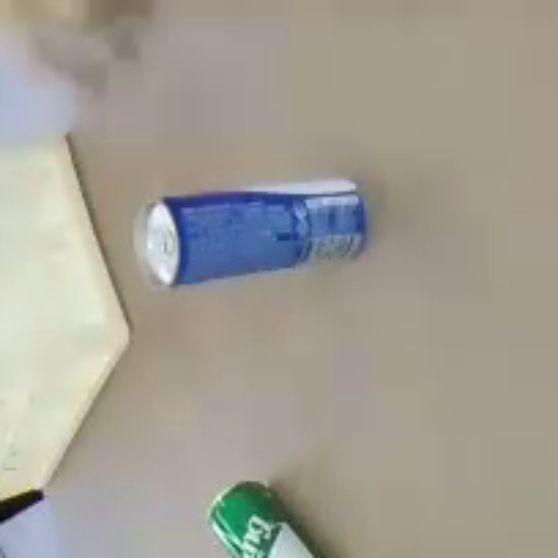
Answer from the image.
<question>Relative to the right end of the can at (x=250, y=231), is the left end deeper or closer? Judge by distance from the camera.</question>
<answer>closer</answer>
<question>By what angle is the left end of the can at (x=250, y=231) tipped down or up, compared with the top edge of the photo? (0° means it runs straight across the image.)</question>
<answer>10 degrees down</answer>
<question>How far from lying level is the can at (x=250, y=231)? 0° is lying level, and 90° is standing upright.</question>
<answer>83 degrees</answer>
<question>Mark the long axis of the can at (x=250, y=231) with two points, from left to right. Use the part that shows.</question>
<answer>(x=136, y=255) and (x=365, y=212)</answer>
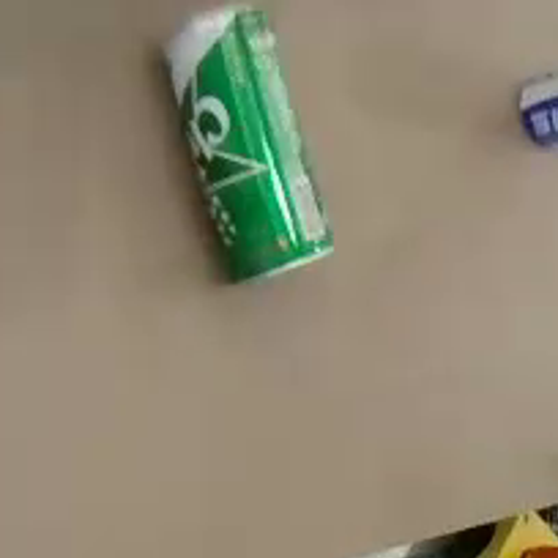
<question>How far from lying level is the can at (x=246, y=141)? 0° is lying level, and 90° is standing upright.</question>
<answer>2 degrees</answer>
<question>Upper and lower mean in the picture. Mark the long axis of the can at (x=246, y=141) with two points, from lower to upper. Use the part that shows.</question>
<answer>(x=286, y=270) and (x=209, y=13)</answer>
